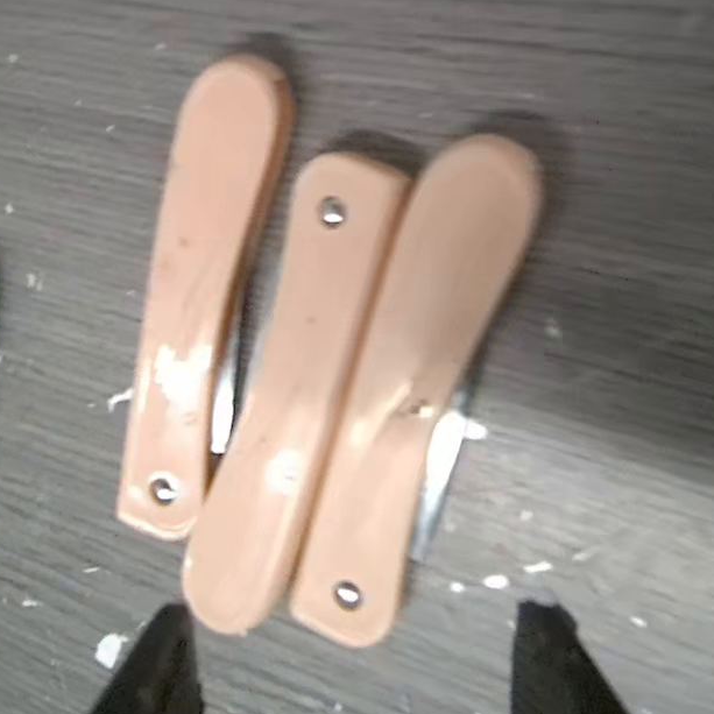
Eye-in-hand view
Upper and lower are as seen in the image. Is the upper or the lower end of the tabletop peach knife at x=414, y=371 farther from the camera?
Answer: the lower end
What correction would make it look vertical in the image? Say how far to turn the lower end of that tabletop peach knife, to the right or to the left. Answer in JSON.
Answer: {"turn": "right", "degrees": 18}
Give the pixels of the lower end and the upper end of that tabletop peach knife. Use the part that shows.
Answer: x=326, y=636 and x=493, y=134
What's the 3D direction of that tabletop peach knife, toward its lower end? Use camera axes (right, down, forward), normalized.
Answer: x=-0.30, y=0.87, z=0.40
